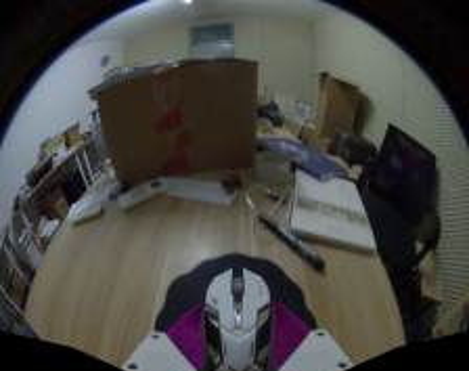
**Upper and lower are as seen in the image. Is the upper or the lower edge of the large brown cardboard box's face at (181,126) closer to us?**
Upper

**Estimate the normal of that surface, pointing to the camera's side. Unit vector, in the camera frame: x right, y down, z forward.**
x=0.12, y=0.52, z=-0.85

